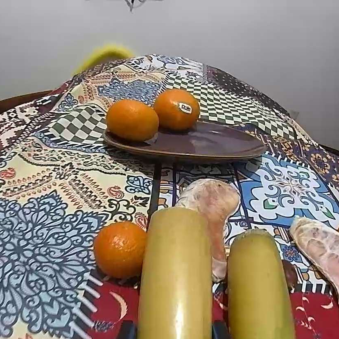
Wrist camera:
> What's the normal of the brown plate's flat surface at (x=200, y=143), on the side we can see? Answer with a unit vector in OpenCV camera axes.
(0.01, -0.89, -0.46)
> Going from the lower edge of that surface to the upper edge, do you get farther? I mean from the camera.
Yes
